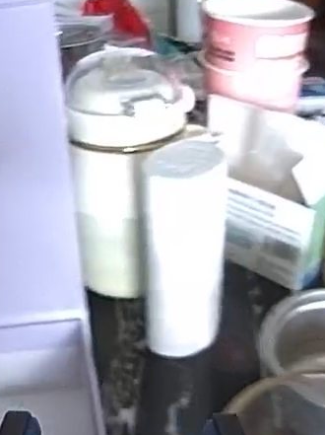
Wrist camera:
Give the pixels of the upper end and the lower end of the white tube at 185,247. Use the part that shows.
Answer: 187,137 and 180,357
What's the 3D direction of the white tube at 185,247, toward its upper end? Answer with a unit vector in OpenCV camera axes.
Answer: [0.00, -0.86, -0.51]
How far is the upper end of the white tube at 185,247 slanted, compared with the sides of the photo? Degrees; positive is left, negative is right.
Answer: -2
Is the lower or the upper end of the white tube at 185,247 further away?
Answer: the lower end
